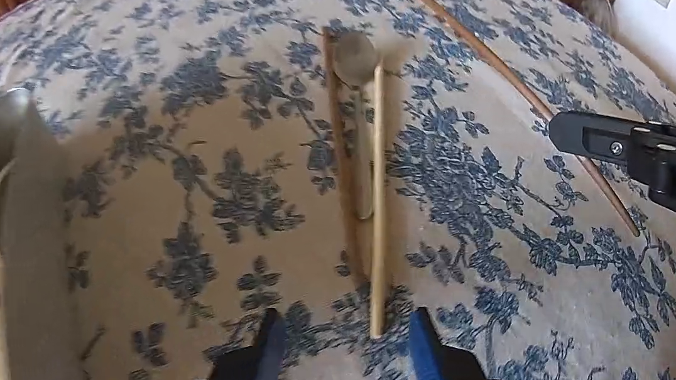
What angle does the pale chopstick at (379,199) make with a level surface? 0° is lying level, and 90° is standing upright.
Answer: 0°.
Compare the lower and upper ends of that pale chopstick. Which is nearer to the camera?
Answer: Lower.
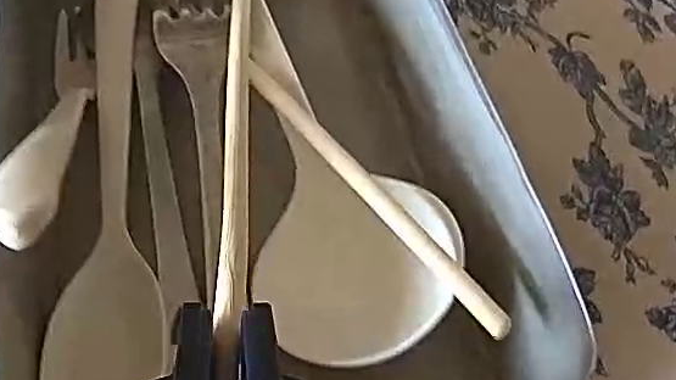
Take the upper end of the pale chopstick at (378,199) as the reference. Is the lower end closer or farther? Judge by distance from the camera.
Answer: Closer.
